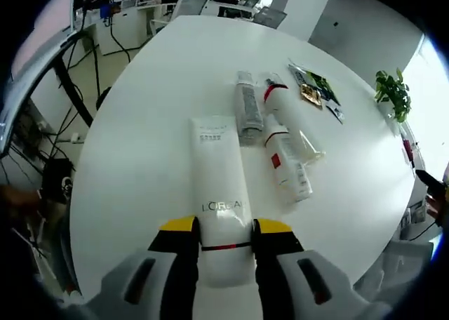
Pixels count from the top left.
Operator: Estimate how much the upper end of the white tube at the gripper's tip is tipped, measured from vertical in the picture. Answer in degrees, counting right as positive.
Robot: -7
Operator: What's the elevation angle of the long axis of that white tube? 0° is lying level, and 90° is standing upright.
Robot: 6°
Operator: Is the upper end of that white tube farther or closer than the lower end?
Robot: farther
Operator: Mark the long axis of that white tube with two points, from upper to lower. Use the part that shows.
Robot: (213, 116) and (233, 285)
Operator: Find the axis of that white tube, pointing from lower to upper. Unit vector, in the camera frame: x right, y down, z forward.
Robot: [-0.11, -0.86, 0.50]
